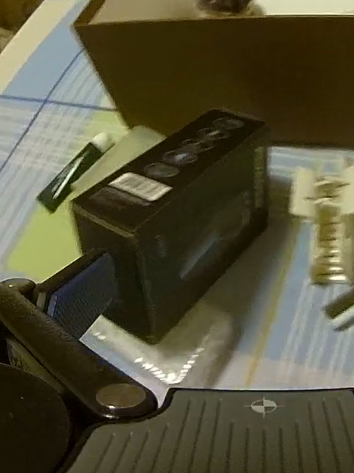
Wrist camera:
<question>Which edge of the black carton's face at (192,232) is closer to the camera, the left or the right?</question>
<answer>Left.</answer>
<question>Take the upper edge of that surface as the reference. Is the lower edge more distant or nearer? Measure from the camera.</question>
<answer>More distant.</answer>
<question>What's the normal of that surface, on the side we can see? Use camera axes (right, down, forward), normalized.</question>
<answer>[0.79, 0.31, -0.53]</answer>
